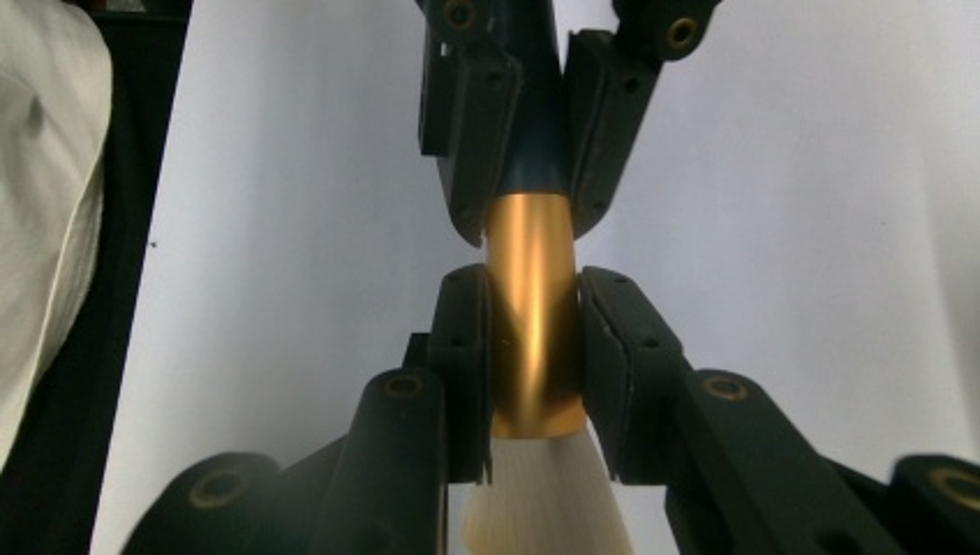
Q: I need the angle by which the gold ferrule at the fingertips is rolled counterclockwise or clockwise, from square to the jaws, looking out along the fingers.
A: CCW by 4 degrees
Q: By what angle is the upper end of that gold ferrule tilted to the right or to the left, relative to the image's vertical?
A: Left by 3 degrees
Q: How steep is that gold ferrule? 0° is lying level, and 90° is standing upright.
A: 5 degrees
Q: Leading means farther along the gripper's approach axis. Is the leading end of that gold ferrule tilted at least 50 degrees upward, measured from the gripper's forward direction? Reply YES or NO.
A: YES
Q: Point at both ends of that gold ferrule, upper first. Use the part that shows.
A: 526,193 and 541,438
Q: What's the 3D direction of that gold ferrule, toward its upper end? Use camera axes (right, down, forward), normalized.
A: (-0.05, -0.99, 0.10)
